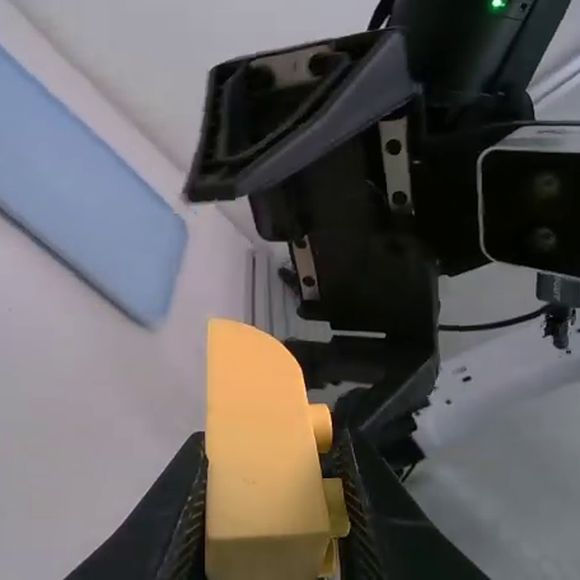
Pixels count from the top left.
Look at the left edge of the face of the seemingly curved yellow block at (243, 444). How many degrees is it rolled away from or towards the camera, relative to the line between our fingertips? 4 degrees towards the camera
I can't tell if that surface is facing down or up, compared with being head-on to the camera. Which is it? up
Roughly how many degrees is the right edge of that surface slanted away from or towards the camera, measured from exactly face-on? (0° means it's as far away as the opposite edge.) 2 degrees away from the camera
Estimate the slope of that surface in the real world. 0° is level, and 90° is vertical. 47 degrees
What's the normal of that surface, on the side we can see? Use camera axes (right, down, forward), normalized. (0.09, -0.81, -0.58)
